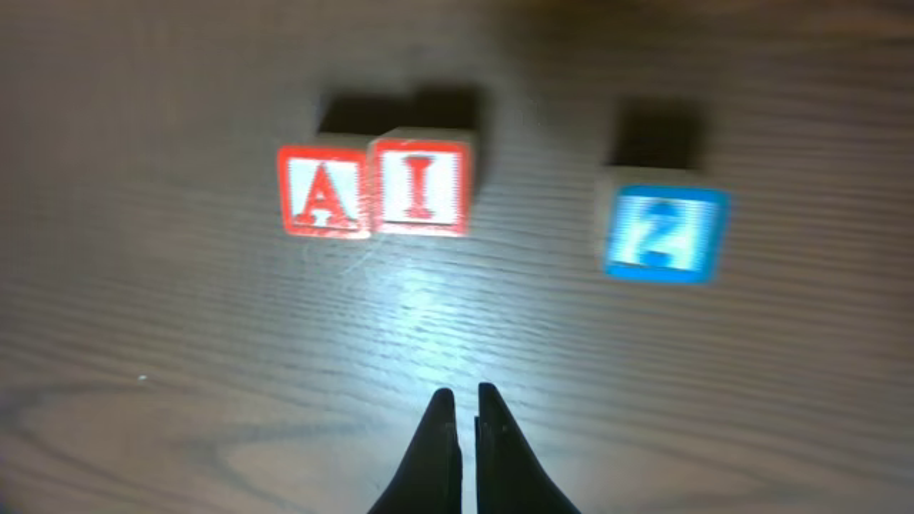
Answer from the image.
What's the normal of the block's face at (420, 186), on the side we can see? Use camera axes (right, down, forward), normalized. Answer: x=-0.10, y=0.37, z=-0.92
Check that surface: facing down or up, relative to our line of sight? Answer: down
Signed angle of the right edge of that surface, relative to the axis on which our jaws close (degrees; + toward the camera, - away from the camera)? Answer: 6
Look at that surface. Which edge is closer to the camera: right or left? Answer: right
